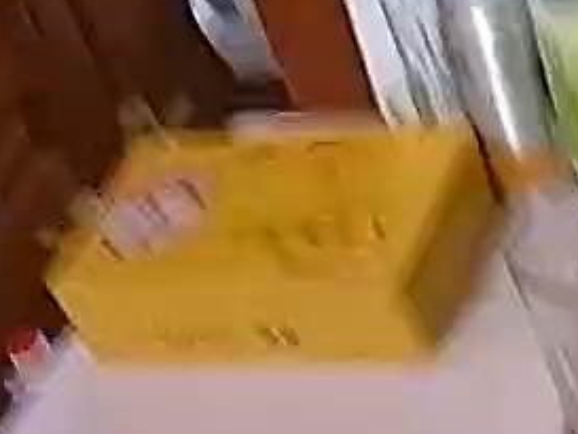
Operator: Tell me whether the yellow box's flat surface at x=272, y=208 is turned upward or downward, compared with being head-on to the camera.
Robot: Up.
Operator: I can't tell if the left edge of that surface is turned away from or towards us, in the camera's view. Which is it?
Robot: Away.
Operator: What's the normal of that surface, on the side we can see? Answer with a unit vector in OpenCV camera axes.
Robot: [-0.36, -0.74, -0.57]
